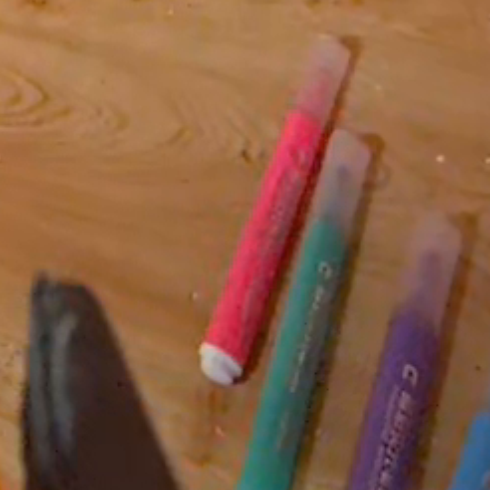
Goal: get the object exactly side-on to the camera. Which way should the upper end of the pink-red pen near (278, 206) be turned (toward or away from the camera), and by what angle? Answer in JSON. {"turn": "toward", "degrees": 28}
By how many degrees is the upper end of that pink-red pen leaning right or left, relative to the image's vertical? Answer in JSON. {"direction": "right", "degrees": 19}
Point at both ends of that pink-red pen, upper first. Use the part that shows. (337, 39) and (216, 384)
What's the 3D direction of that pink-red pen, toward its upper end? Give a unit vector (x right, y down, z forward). (0.37, -0.82, 0.44)
